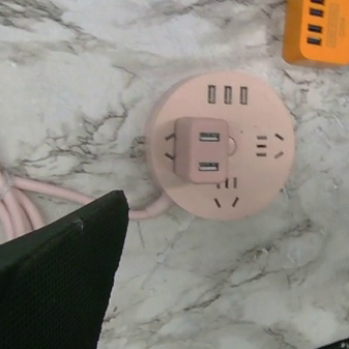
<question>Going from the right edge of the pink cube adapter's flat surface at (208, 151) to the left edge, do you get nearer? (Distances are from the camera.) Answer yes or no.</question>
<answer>yes</answer>
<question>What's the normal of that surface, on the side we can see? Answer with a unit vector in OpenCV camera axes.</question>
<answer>[0.22, 0.11, -0.97]</answer>
